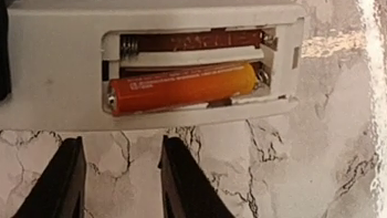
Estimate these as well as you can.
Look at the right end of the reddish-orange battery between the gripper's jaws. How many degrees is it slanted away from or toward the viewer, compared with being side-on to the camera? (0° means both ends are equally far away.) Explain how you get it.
Ends: right <256, 74>; left <107, 99>
Axis, left to right (right, down, forward): (0.92, -0.17, 0.37)
Result: 21° away from the viewer.
